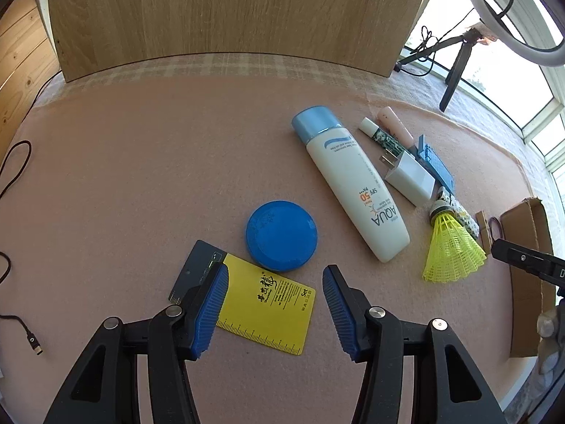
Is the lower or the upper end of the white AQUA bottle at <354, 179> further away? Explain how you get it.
Ends: lower <397, 255>; upper <305, 108>
Axis, upper to lower (right, down, forward): x=0.47, y=0.86, z=-0.19
Result: Upper.
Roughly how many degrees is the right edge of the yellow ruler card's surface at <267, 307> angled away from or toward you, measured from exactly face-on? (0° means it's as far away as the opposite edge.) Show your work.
Normal (right, down, forward): x=0.18, y=-0.36, z=-0.92
Result: 7 deg away.
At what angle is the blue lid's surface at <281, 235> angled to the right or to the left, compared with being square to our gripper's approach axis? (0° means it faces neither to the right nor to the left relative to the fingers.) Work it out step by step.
Normal (right, down, forward): x=0.18, y=-0.34, z=-0.92
Fingers: x=-0.04, y=-0.28, z=0.96
Result: 10 deg right.
